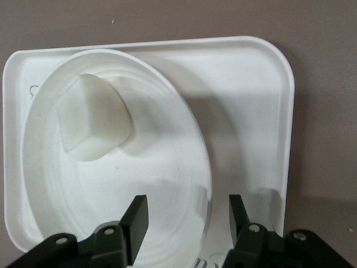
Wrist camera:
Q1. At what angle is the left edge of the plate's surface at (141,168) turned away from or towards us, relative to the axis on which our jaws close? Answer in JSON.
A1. {"direction": "away", "degrees": 24}

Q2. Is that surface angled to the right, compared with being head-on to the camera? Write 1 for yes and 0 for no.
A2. 0

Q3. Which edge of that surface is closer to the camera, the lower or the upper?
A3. Upper.

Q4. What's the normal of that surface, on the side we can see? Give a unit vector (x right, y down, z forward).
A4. [-0.50, 0.11, -0.86]

